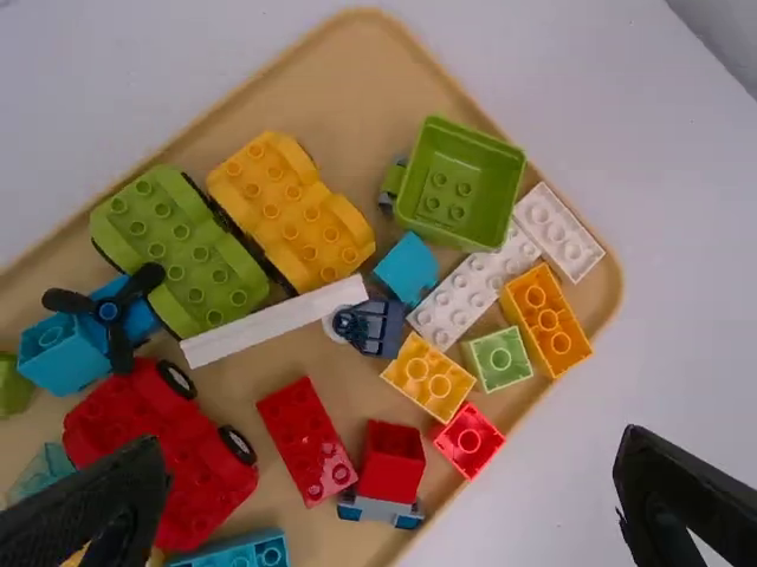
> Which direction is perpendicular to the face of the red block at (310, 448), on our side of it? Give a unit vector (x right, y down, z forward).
x=0.11, y=-0.10, z=-0.99
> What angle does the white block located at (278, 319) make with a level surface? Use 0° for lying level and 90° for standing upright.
1 deg
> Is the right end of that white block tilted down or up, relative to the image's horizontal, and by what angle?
22 deg up
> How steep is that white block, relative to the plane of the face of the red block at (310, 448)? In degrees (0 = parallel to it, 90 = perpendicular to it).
2 deg
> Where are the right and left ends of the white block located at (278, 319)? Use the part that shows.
(364, 284) and (184, 357)
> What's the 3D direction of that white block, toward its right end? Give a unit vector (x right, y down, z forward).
x=0.91, y=-0.37, z=0.17
